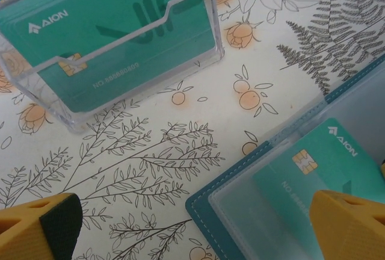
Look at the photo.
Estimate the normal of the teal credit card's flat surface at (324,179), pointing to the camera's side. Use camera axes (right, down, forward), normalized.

x=-0.22, y=-0.10, z=-0.97

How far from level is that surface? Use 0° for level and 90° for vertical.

12°

